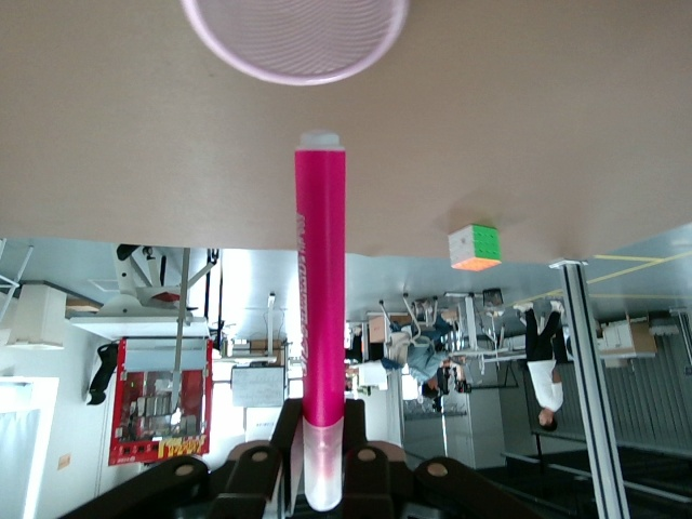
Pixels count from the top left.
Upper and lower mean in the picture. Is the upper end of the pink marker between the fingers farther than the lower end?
no
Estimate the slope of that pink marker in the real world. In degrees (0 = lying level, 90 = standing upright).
55°
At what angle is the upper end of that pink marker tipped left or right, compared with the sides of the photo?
left by 1°
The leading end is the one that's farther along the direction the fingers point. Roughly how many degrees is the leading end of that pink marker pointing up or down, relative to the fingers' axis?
down by 75°
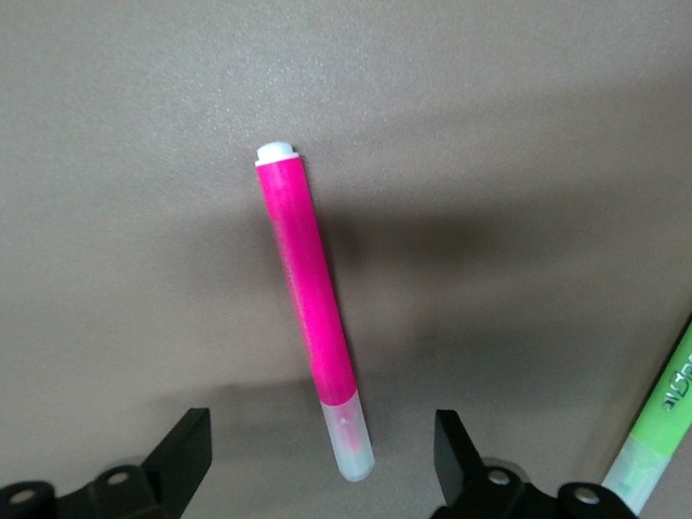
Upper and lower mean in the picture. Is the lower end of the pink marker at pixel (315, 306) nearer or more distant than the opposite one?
more distant
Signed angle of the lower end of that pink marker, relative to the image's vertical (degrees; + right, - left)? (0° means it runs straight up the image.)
14
